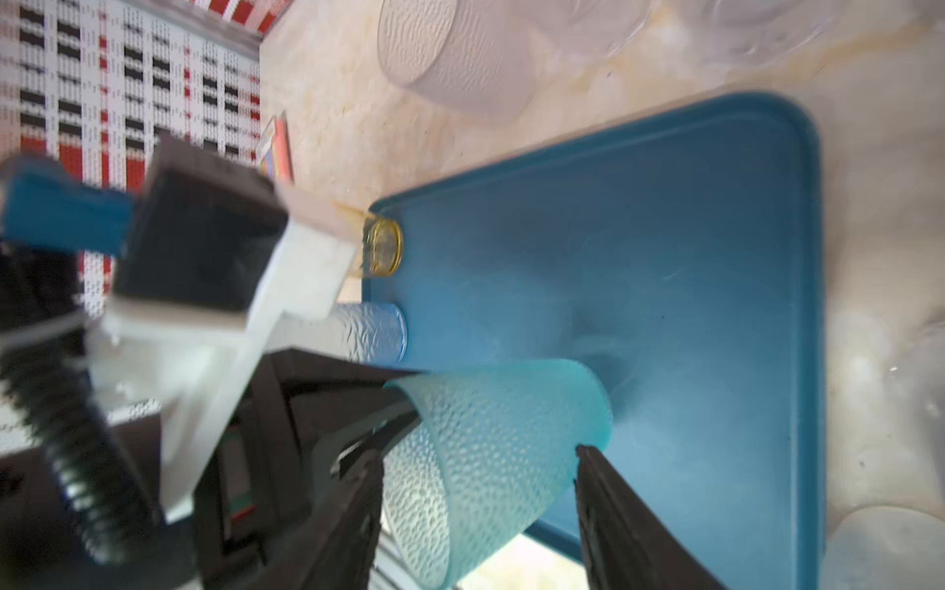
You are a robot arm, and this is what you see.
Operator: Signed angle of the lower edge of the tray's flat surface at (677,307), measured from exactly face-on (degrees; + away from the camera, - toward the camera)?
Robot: 2
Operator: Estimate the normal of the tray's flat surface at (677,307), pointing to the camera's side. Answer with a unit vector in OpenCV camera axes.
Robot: x=-0.64, y=0.01, z=-0.77
